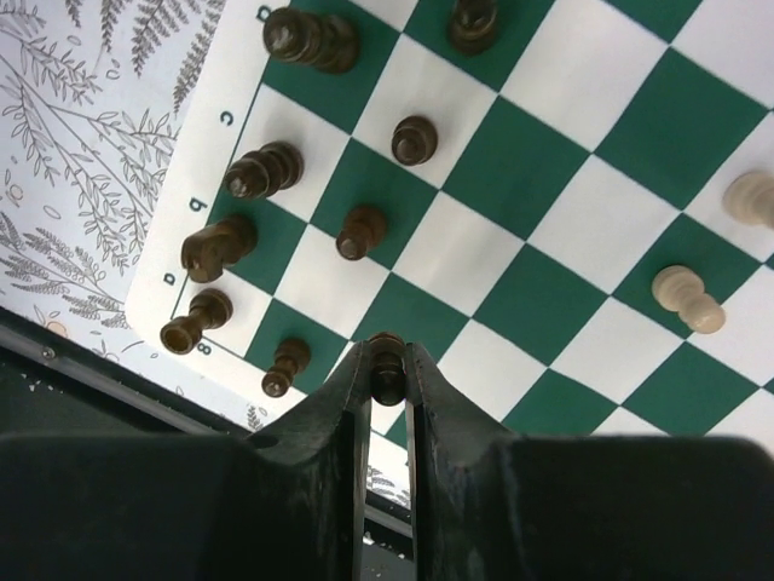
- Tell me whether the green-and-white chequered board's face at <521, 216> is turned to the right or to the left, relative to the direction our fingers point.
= to the left
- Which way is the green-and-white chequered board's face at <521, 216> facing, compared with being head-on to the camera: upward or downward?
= downward
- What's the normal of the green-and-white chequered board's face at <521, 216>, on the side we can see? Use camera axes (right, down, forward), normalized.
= (-0.16, 0.39, -0.91)
